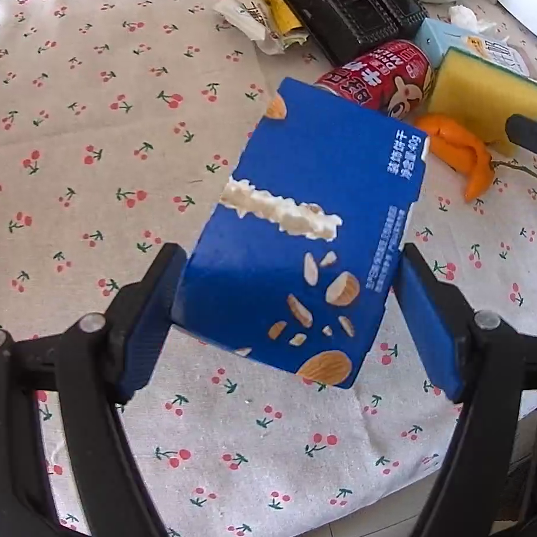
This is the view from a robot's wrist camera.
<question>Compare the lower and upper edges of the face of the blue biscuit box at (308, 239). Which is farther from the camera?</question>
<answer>The upper edge.</answer>
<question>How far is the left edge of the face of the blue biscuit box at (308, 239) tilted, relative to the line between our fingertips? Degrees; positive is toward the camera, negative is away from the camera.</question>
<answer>2</answer>
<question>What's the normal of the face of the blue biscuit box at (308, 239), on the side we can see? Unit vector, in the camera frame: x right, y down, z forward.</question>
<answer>x=0.00, y=-0.08, z=-1.00</answer>
